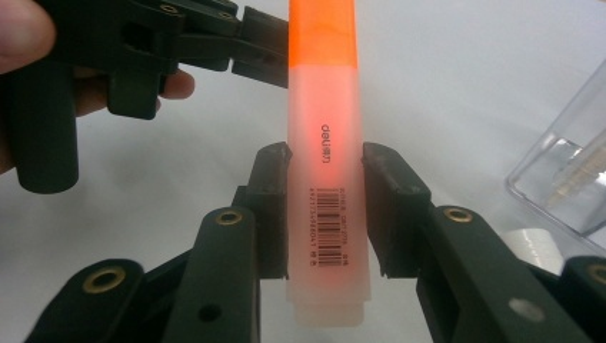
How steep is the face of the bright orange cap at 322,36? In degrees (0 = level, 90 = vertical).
27 degrees
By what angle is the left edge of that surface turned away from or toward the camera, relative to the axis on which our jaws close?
0 degrees
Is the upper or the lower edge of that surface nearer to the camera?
lower
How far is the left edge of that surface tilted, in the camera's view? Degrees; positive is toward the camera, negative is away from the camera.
4
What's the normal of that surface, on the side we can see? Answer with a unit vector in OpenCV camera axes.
(0.01, -0.14, -0.99)
